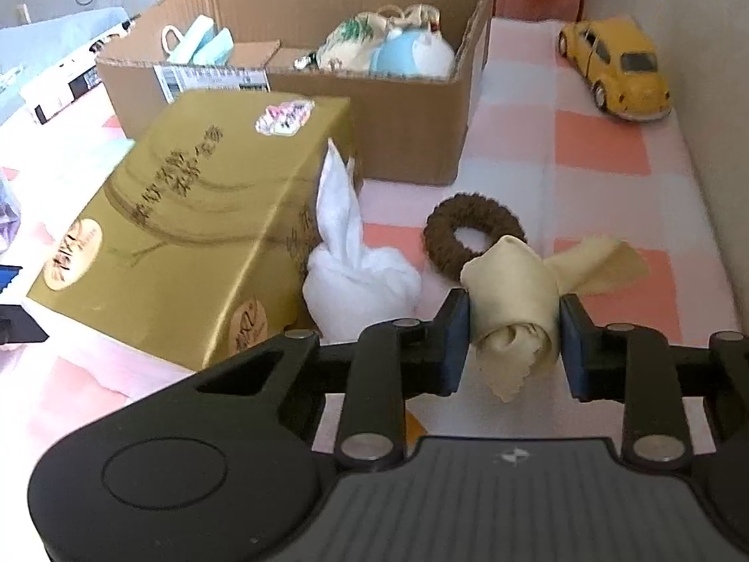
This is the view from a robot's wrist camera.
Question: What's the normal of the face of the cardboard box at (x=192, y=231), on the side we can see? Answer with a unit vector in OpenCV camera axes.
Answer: [-0.11, -0.58, -0.81]

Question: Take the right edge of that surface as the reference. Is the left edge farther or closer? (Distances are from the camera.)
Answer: Farther

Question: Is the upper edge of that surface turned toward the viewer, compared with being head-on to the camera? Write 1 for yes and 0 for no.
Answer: 0

